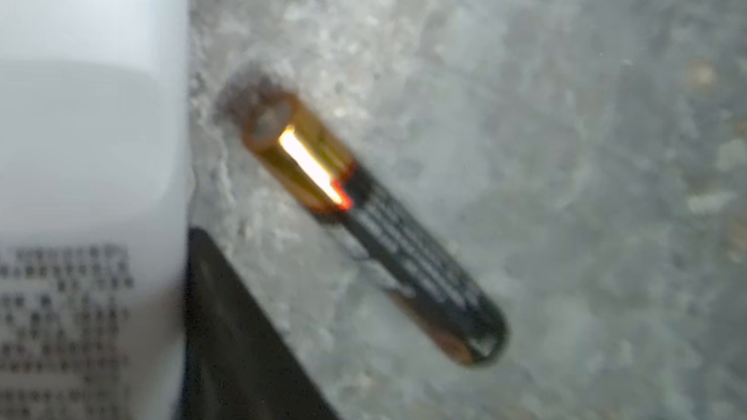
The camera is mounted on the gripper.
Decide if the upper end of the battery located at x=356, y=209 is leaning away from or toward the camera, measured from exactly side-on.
toward the camera
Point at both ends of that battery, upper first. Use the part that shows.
x=250, y=95 and x=494, y=357
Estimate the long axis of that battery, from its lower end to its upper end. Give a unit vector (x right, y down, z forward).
[-0.56, -0.60, -0.58]
